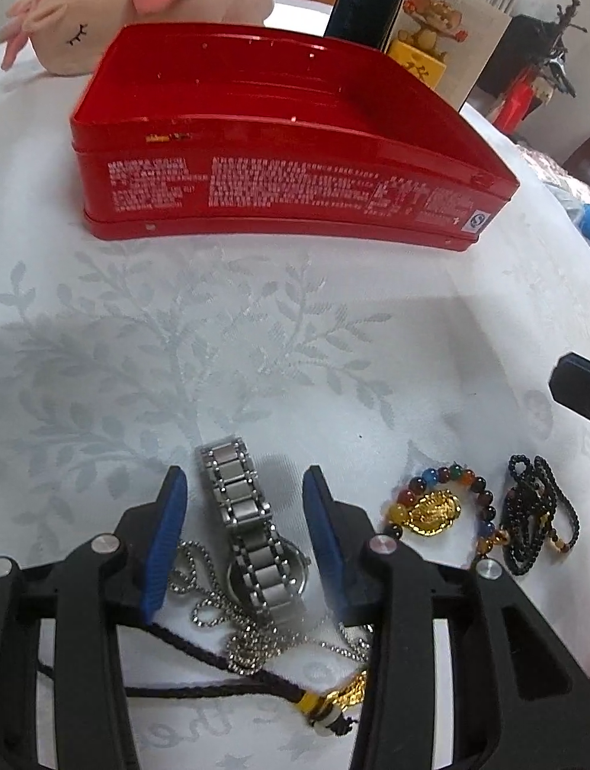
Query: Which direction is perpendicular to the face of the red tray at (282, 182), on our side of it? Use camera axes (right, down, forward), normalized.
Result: [0.20, 0.92, -0.34]
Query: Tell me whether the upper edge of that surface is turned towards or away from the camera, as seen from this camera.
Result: Towards
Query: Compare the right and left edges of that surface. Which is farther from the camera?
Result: Right
